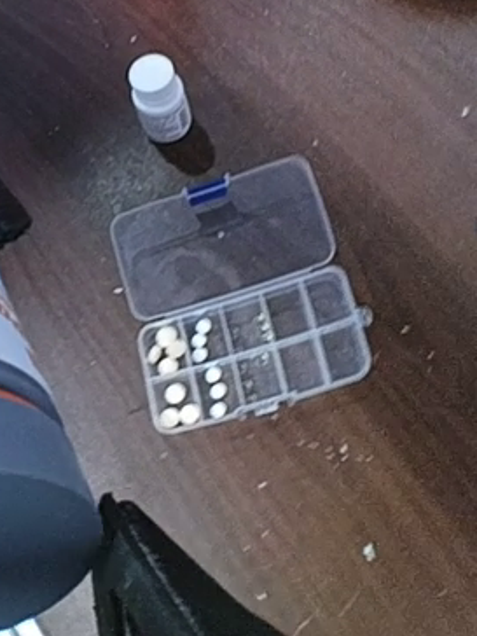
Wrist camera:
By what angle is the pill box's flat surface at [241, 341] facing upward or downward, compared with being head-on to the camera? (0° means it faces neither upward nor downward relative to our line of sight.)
Upward by 15°.
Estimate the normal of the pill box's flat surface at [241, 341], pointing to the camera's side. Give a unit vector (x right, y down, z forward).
(-0.07, -0.30, -0.95)
